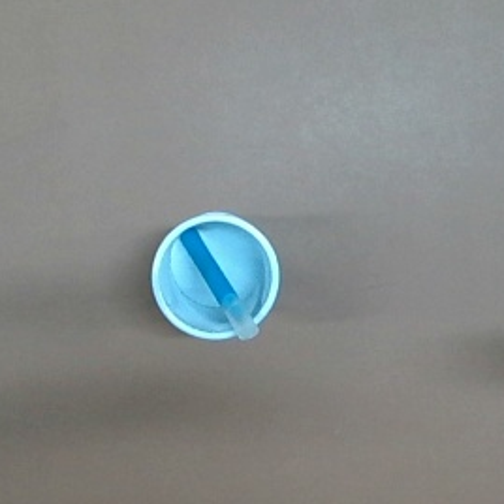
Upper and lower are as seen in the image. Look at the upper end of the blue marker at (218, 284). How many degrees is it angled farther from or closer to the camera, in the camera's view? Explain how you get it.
Ends: upper (186, 230); lower (251, 338)
Axis, lower to upper (right, down, forward): (-0.40, -0.60, 0.69)
Result: 43 degrees farther
